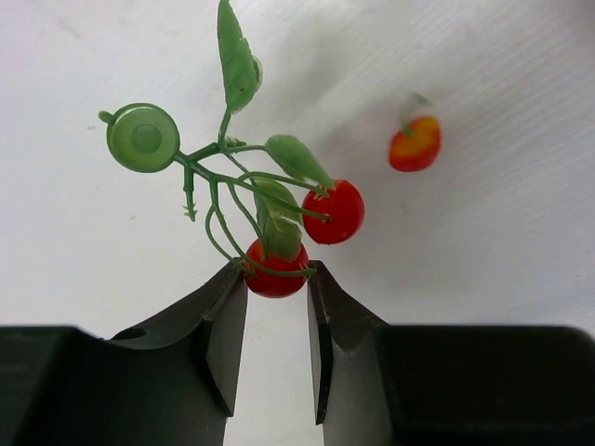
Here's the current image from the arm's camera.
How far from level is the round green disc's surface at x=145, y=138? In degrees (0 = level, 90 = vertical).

30 degrees

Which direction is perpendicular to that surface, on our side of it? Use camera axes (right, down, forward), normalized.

(0.23, 0.31, -0.92)

